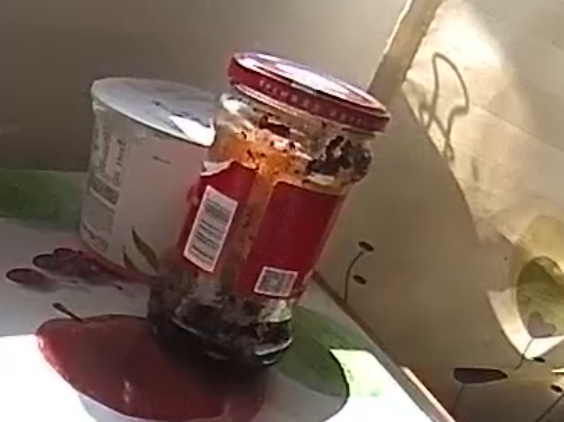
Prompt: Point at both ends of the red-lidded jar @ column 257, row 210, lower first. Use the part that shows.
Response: column 199, row 352 and column 316, row 70

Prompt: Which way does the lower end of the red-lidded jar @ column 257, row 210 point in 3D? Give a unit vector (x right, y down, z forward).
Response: x=-0.37, y=0.88, z=0.28

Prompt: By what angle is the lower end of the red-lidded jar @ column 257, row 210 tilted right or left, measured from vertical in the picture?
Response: 22° left

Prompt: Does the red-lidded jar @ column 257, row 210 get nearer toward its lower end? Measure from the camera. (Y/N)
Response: N

